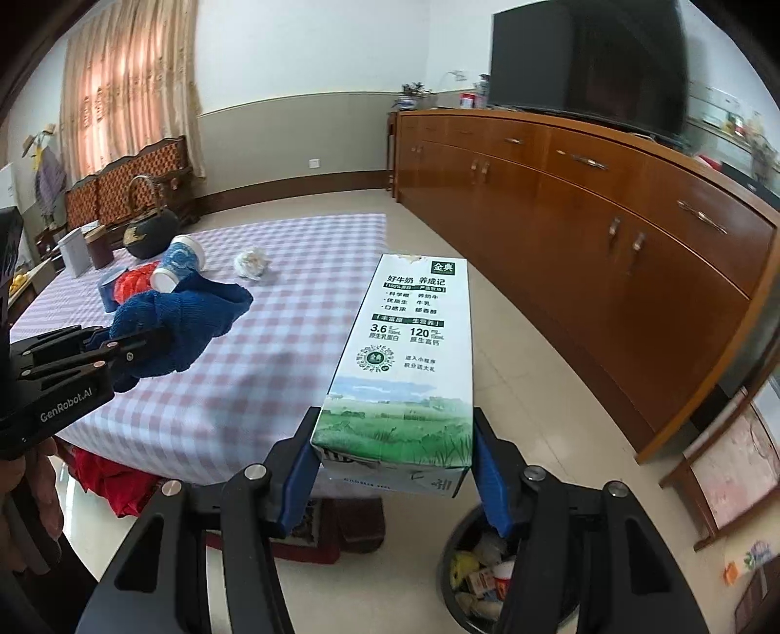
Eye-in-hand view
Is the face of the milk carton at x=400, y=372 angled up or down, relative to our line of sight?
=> up
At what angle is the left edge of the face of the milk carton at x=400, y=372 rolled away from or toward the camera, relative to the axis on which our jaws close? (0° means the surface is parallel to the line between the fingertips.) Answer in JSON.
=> {"direction": "away", "degrees": 1}
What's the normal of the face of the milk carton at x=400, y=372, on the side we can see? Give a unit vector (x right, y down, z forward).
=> (-0.02, -0.73, -0.69)
